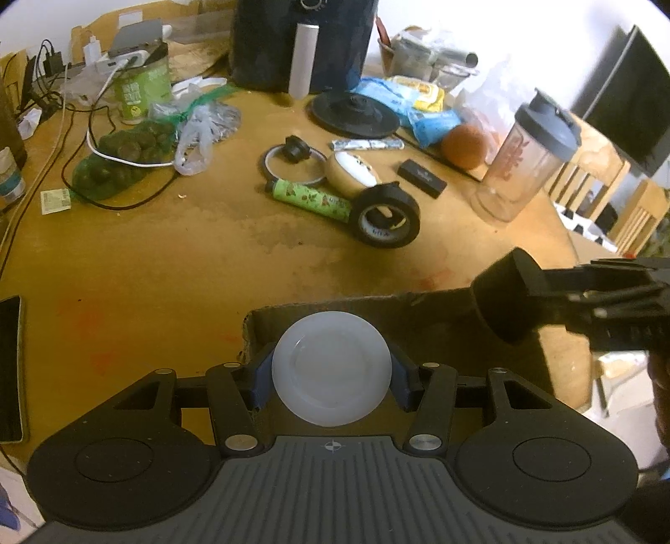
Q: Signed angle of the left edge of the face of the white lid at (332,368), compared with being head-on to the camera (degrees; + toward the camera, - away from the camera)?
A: 2
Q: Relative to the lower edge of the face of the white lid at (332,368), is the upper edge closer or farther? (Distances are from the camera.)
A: farther
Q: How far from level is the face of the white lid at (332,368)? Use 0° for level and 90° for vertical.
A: 10 degrees
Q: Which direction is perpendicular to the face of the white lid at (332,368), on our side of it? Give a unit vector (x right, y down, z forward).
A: x=0.04, y=-0.46, z=-0.89
